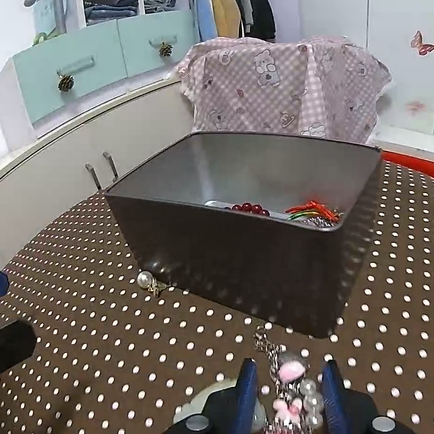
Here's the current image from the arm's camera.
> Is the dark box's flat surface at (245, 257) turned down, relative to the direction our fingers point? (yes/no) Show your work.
Normal (right, down, forward): x=-0.56, y=0.54, z=-0.63
Fingers: x=0.23, y=0.00, z=0.97
Result: Yes
